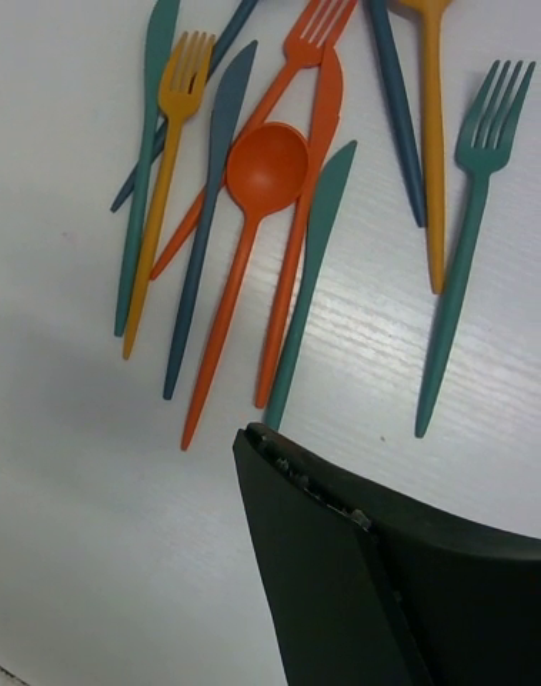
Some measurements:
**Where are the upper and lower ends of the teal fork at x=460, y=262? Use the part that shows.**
x=507, y=61 and x=420, y=437

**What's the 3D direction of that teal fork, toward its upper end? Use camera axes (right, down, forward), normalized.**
(0.18, -0.98, -0.07)

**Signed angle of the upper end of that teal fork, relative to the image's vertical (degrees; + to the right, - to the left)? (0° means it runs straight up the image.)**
13

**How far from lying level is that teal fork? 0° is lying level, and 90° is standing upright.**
1°

